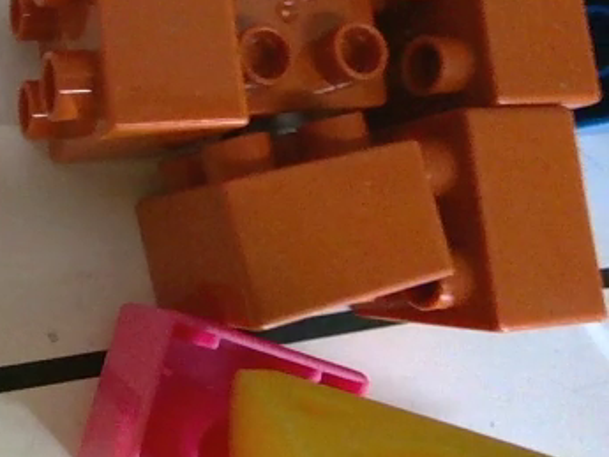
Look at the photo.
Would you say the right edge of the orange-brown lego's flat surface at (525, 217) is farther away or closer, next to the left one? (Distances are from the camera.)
farther away
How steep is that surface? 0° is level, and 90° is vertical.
1 degree
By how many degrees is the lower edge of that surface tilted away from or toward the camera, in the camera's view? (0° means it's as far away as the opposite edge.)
6 degrees toward
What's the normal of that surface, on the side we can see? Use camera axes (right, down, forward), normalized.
(0.54, -0.05, -0.84)
